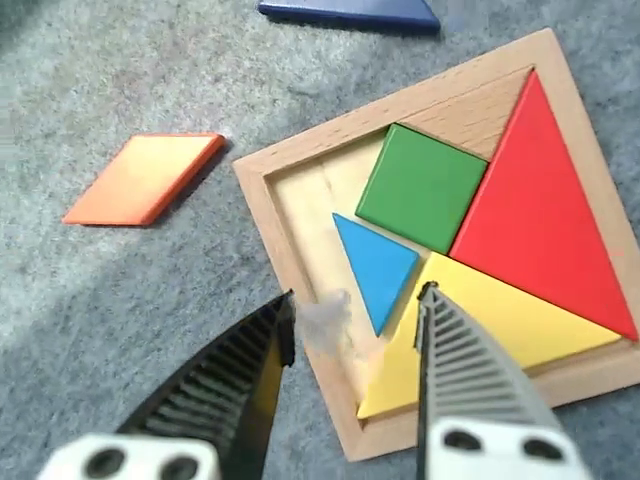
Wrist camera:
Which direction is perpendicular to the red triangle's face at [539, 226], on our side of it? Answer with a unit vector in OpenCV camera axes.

x=-0.14, y=0.07, z=-0.99

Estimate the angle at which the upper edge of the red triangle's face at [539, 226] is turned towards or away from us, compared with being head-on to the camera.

Towards us by 2 degrees

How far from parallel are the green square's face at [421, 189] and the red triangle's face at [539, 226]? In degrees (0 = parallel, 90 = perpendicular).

1 degree

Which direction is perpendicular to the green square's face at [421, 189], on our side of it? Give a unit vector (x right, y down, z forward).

x=-0.17, y=0.07, z=-0.98

